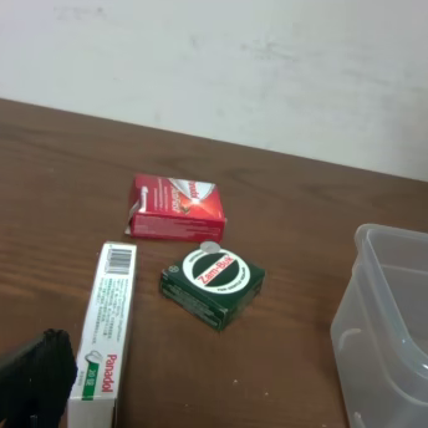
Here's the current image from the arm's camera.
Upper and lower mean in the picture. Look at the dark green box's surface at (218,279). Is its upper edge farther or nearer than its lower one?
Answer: farther
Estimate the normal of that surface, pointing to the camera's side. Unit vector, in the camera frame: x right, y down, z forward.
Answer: [0.17, -0.78, -0.60]
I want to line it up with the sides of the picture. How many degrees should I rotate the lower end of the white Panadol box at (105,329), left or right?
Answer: turn it 9 deg right
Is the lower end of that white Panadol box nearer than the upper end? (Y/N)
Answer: Y
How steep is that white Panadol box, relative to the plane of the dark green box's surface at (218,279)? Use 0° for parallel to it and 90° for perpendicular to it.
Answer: 4 deg
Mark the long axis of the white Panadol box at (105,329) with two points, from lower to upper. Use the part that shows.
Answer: (89,427) and (119,243)
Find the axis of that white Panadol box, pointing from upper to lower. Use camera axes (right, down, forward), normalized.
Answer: [0.09, 0.56, -0.82]
